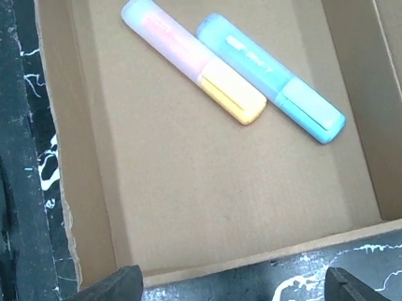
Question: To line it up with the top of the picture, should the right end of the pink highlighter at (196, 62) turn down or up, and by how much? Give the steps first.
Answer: Ends: right (259, 114); left (125, 4)
Result: turn it up by 39°

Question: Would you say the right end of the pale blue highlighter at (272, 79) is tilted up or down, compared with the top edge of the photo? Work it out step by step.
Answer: Ends: right (338, 133); left (202, 21)
Result: down

